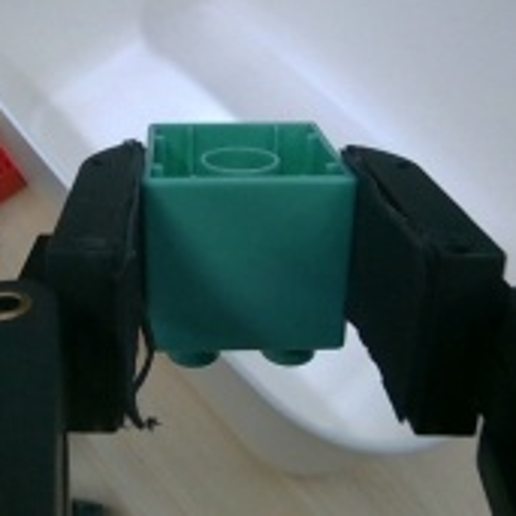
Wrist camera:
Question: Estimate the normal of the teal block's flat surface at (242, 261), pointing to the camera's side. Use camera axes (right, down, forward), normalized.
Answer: x=0.10, y=0.41, z=-0.91

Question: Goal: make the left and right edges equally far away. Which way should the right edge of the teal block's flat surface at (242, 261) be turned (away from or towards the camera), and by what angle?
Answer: turn it towards the camera by 5°

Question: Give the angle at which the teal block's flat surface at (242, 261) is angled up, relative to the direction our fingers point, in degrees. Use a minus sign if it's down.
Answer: 3

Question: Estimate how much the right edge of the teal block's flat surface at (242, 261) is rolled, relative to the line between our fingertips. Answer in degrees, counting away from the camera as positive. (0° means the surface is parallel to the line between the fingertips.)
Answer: 0

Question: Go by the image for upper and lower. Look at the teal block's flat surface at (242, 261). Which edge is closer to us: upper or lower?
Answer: upper

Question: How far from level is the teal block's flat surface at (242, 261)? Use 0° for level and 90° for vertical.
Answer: 46°

